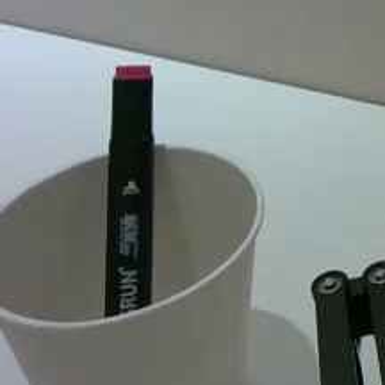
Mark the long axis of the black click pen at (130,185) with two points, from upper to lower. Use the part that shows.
(132,66) and (127,312)

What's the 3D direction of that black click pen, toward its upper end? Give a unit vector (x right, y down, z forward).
x=-0.05, y=-0.99, z=-0.12

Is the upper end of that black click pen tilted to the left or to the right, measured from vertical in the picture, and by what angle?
1 deg right

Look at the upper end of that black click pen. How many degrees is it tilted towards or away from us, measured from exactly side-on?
6 deg towards

